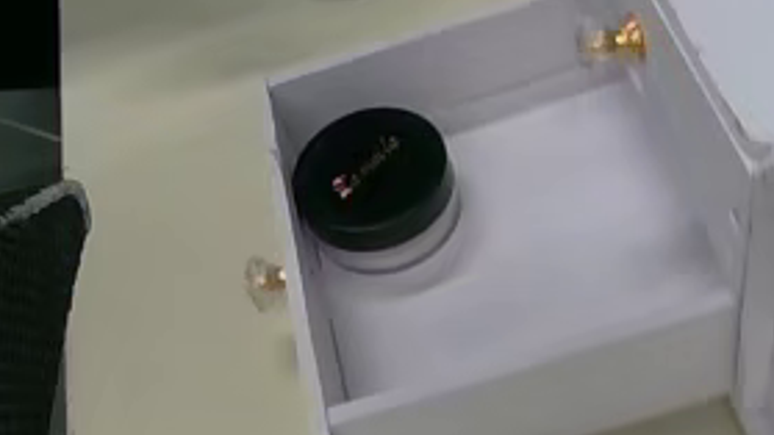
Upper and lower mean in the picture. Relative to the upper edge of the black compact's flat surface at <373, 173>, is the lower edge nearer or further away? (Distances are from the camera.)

Nearer.

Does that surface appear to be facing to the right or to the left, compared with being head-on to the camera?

Left.

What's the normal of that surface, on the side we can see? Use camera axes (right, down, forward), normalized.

[-0.18, -0.54, -0.82]

